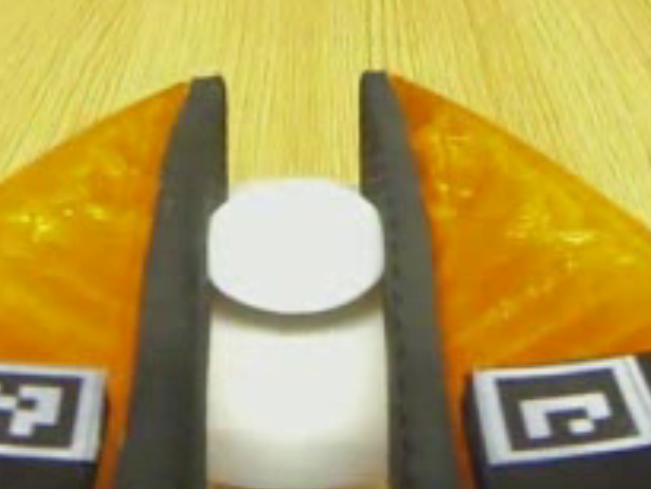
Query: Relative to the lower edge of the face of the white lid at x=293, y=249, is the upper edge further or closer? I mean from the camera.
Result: Further
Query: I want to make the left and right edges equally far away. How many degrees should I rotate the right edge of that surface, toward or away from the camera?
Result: Turn it 4° away from the camera
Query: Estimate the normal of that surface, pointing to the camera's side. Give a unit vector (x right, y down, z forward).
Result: [-0.03, -0.63, -0.78]
